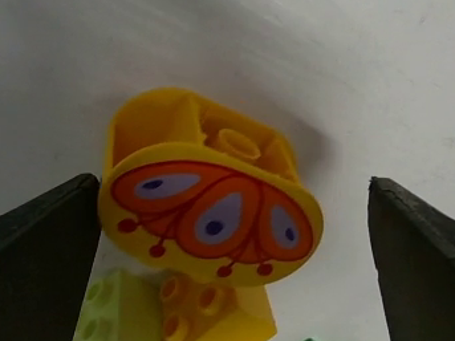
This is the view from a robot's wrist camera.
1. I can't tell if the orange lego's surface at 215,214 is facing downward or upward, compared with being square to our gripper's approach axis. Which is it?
up
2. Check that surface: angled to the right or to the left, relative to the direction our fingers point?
right
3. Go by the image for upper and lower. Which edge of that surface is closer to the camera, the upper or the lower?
upper
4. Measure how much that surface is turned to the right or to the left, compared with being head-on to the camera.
right by 11°
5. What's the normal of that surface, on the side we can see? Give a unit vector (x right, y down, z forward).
x=0.17, y=0.56, z=-0.81
